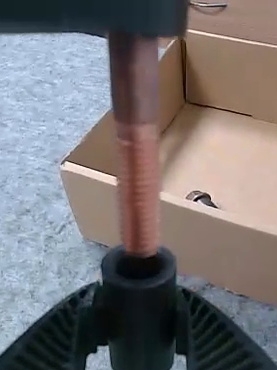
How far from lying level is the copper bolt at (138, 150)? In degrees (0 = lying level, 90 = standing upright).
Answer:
75°
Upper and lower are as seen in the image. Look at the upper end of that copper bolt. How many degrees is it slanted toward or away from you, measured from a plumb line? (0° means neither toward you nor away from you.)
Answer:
away by 12°
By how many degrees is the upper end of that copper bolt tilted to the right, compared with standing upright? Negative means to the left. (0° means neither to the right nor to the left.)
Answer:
9
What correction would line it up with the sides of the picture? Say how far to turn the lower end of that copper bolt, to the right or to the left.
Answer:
turn it left by 2°
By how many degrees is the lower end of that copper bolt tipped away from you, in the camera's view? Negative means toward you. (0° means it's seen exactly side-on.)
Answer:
27
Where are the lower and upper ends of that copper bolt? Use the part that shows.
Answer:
(141, 256) and (134, 33)
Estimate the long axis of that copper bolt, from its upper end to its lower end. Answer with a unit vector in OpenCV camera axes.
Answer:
x=0.02, y=0.87, z=0.50
